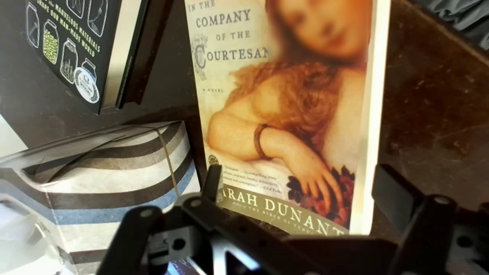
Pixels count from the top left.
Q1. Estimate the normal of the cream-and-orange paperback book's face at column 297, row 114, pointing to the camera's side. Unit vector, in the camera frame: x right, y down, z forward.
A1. (-0.55, 0.27, -0.79)

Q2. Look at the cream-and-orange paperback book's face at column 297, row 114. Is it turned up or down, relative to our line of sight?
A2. Down

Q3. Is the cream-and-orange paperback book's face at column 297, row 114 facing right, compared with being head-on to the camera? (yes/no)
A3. No

